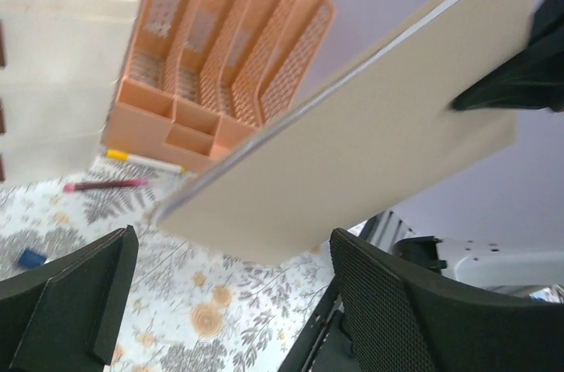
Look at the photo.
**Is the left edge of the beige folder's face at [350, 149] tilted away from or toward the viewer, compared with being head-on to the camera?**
toward the viewer

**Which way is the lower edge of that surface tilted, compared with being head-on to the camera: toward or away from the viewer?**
away from the viewer

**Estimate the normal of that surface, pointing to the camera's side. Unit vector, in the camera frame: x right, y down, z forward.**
(0.37, 0.76, -0.53)

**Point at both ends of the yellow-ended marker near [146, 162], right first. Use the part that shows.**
[184, 171] and [106, 152]

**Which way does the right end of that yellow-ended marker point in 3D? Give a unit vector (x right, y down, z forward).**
(0.81, 0.20, 0.55)

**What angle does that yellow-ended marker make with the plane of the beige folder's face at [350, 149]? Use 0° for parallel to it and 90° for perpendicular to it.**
9 degrees

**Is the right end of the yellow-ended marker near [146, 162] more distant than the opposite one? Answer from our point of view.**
yes

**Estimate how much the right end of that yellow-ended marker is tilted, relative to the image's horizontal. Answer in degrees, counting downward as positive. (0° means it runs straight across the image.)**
13

